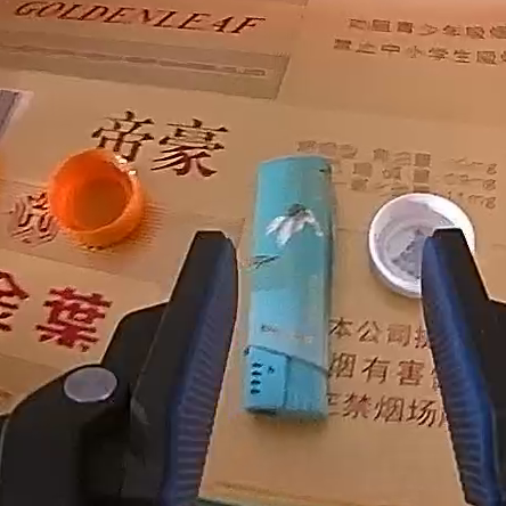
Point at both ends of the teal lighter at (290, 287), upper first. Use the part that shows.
(297, 154) and (283, 419)

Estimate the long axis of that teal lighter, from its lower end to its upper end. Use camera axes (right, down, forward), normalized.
[0.08, -0.89, 0.45]

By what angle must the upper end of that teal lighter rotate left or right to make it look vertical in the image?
turn it left by 3 deg

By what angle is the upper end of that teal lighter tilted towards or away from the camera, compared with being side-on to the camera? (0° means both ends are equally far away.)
away from the camera by 25 deg

